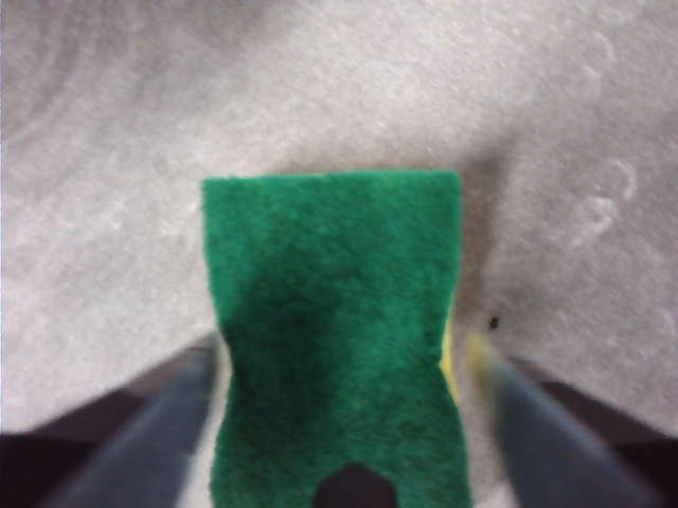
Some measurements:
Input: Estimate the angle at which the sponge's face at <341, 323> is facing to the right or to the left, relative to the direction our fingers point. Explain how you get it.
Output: Normal (right, down, forward): [-0.04, 0.00, -1.00]
Fingers: [0.01, -0.36, 0.93]
Result: to the left by 2°
